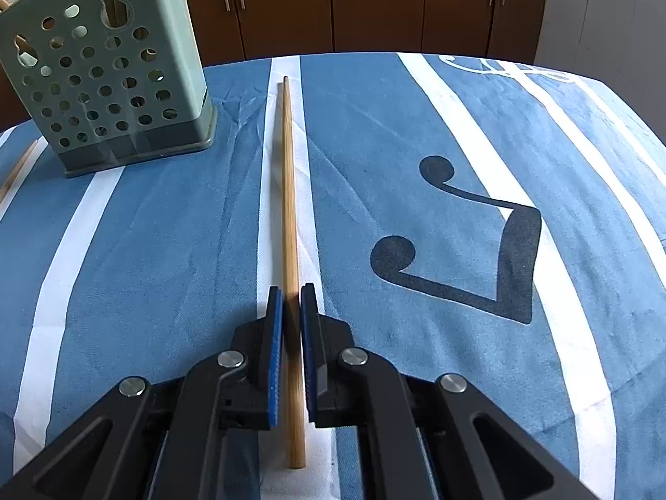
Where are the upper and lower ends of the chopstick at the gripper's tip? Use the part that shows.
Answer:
(286, 76) and (296, 468)
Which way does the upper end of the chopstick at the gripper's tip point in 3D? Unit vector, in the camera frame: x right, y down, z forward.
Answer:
[-0.10, -0.81, 0.57]
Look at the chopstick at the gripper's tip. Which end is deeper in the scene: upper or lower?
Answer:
the upper end
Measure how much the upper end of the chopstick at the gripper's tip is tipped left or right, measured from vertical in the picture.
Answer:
2° left
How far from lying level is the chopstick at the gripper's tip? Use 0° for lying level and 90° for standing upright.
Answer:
1°
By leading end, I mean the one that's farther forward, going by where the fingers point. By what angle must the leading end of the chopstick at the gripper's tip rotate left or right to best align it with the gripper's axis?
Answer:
turn it 2° right
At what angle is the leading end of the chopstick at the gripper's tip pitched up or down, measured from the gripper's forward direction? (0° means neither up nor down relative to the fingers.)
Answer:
33° up
